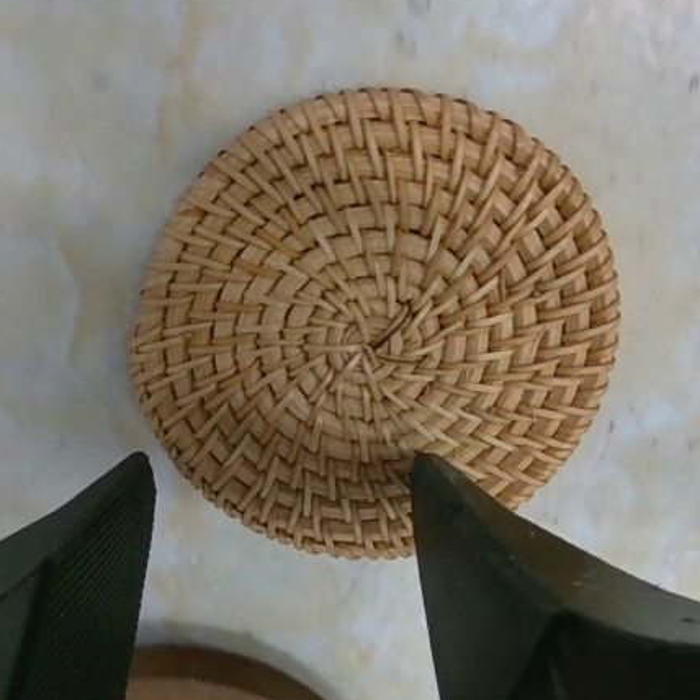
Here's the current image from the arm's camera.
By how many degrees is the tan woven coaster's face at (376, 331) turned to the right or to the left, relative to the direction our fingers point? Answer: 5° left
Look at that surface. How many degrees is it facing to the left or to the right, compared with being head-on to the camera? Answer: 4° right
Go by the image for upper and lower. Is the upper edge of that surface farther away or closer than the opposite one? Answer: Closer
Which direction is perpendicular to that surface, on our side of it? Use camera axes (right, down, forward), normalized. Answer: (0.02, 0.21, -0.98)
